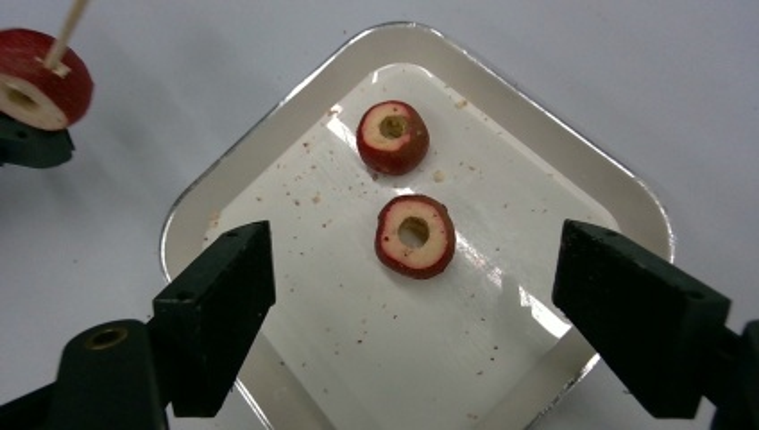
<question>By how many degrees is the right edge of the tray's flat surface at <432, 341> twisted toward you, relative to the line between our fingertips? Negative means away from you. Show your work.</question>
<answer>Normal (right, down, forward): [-0.17, -0.27, -0.95]
Line between the fingertips: [1.00, 0.01, 0.01]
Result: 11</answer>
